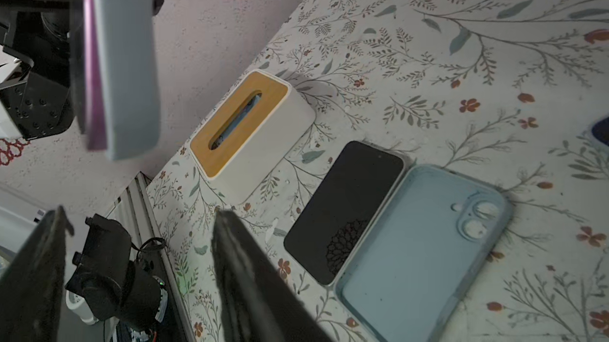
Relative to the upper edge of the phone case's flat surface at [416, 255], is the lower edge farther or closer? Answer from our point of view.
closer
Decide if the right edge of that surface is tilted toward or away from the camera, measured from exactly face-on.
toward the camera
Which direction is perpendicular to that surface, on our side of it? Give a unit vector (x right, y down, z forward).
(-0.54, -0.52, -0.67)
